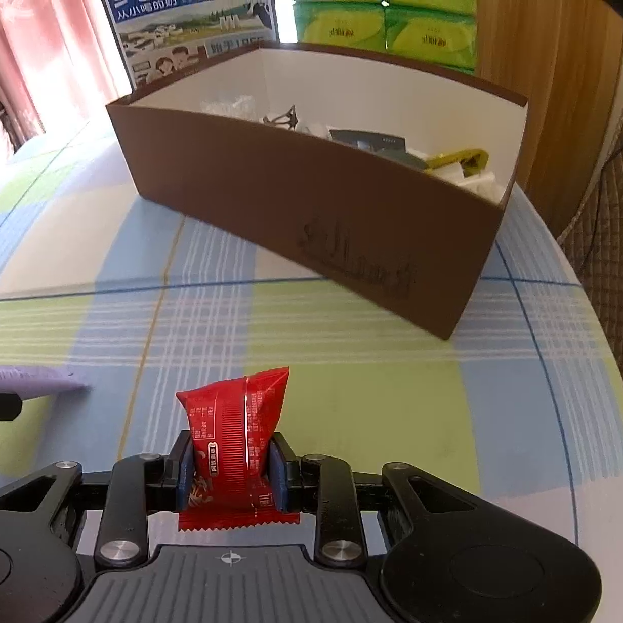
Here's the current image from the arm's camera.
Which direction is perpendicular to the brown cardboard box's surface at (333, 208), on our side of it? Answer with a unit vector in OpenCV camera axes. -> x=-0.56, y=0.66, z=-0.50
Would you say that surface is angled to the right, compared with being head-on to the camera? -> No
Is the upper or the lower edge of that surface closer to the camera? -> The upper edge
